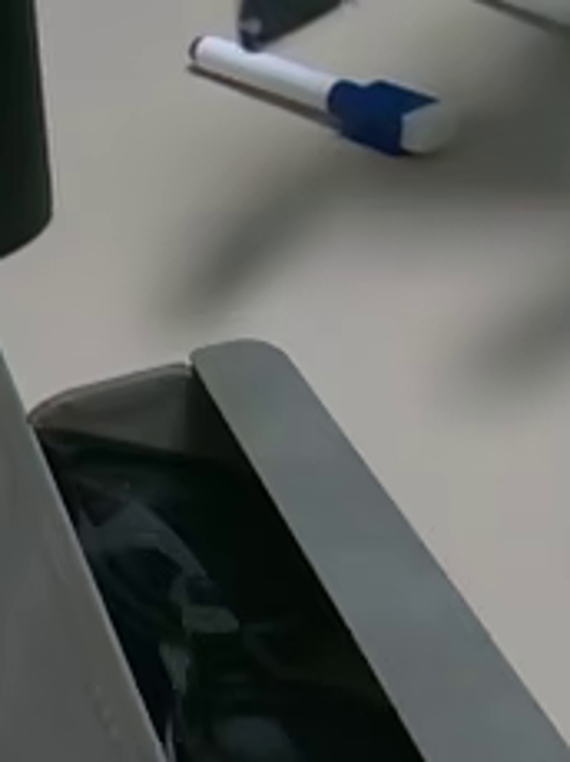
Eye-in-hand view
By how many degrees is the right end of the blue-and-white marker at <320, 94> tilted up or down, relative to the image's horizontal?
20° down
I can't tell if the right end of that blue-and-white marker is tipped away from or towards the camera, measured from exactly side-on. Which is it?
towards
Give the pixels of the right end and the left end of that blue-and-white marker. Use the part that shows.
<451, 140> and <190, 48>
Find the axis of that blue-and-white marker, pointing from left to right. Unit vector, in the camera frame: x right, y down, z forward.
[0.55, 0.36, -0.75]
